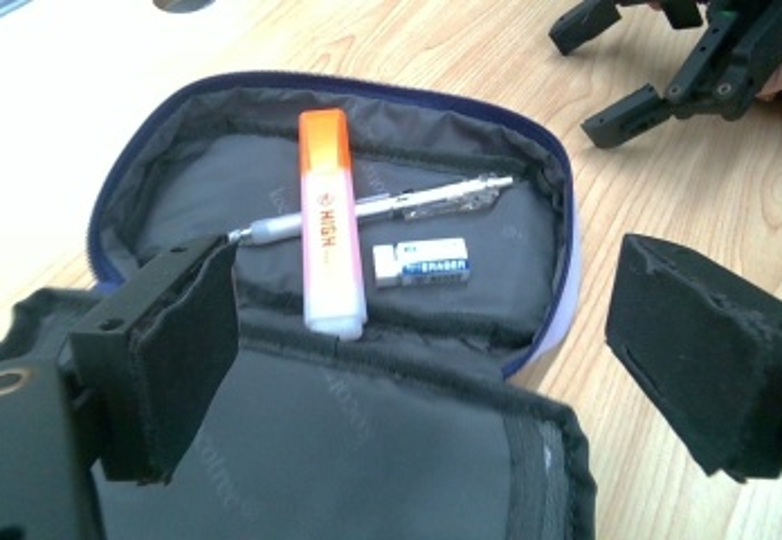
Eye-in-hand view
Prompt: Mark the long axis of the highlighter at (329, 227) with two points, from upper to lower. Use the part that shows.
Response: (320, 109) and (337, 340)

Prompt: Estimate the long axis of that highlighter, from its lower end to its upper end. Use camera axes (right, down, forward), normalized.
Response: (-0.12, -0.87, 0.48)

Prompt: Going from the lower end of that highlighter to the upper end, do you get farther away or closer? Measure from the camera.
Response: Farther away.

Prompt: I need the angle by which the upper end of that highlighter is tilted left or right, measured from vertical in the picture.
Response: 4 degrees left.

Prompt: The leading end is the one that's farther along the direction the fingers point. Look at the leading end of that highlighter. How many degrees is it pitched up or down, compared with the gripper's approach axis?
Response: 42 degrees up.

